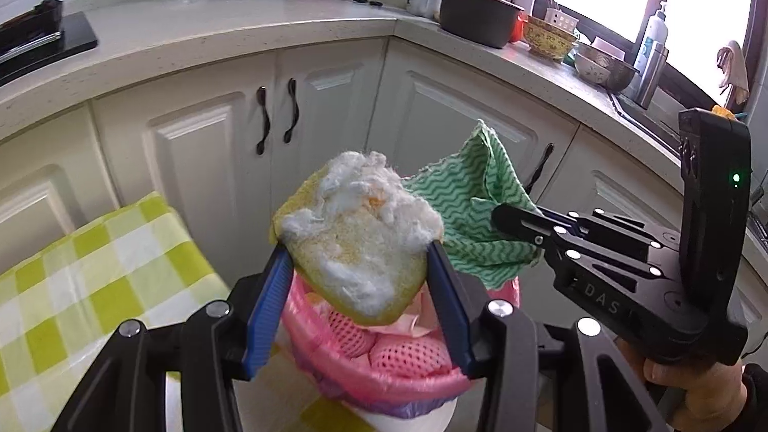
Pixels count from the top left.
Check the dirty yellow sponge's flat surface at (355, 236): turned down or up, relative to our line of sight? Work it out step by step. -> Normal (right, down, forward): x=0.02, y=-0.39, z=-0.92
Result: Up.
